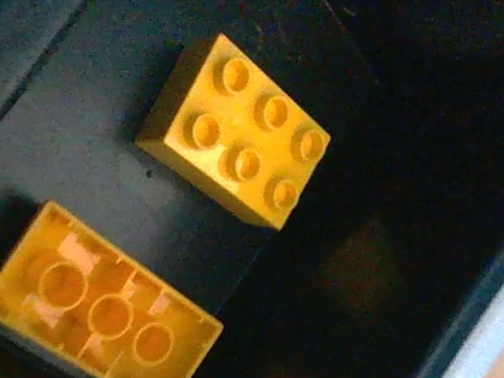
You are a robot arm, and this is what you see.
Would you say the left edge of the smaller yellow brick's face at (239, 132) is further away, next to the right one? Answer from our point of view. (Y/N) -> N
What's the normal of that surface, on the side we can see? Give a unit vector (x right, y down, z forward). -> [0.54, 0.09, -0.84]
